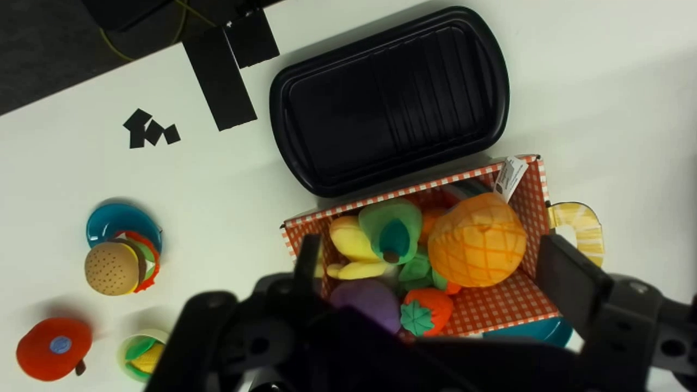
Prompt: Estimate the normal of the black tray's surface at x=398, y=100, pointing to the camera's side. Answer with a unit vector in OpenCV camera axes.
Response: [-0.05, 0.33, -0.94]

